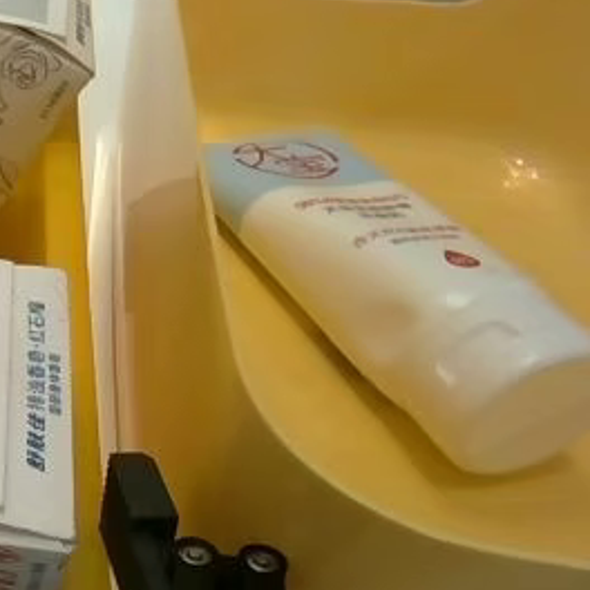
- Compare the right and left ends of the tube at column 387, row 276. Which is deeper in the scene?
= The left end
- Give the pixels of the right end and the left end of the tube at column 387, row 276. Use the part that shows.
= column 563, row 449 and column 231, row 124
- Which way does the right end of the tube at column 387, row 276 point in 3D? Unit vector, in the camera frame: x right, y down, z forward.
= x=0.46, y=0.58, z=-0.67
